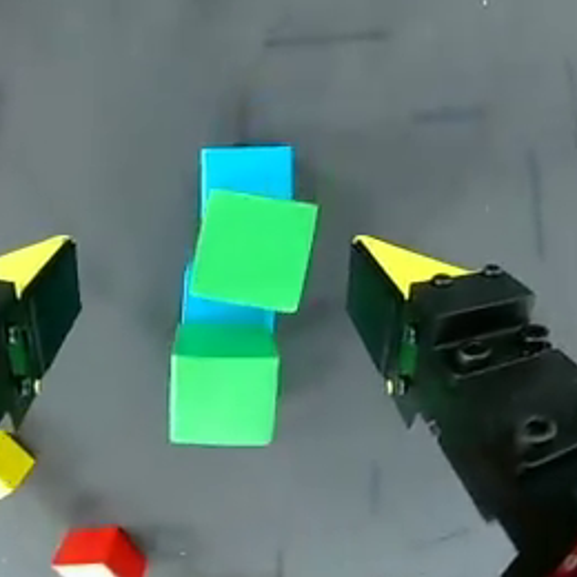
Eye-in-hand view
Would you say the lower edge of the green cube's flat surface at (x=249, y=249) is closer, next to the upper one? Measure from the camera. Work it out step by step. Normal (right, down, forward): x=0.12, y=0.25, z=-0.96
Result: Nope.
